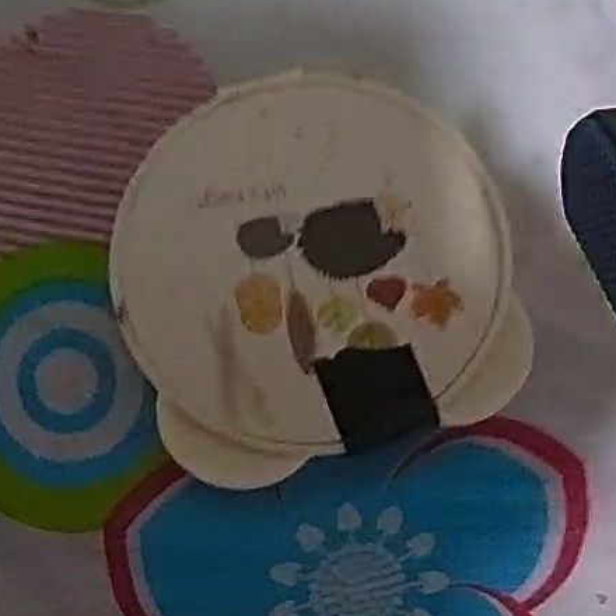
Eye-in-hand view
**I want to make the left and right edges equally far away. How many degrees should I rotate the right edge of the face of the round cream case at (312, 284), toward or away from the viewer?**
Turn it toward the viewer by 4°

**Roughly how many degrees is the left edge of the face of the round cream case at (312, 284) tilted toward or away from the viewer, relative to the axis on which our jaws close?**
Away from the viewer by 1°

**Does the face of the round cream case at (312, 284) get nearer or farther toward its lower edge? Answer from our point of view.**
Nearer

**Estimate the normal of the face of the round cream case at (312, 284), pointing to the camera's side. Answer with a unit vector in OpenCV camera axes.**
x=0.06, y=-0.14, z=-0.99

